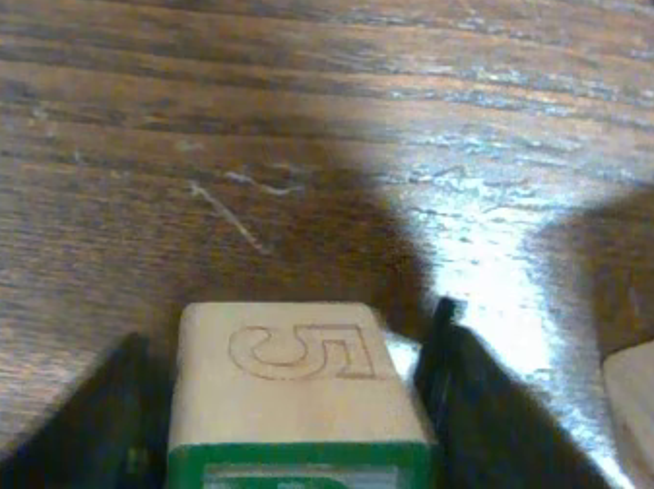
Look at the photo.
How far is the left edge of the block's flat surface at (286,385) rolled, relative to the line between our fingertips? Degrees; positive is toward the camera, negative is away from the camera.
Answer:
-1
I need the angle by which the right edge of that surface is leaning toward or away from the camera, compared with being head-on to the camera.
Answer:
away by 1°
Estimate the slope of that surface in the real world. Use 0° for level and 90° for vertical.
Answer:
88°
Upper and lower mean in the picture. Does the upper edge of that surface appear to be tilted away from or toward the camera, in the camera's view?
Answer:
away
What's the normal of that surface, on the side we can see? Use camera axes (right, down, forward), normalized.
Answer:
x=0.03, y=-0.90, z=-0.43
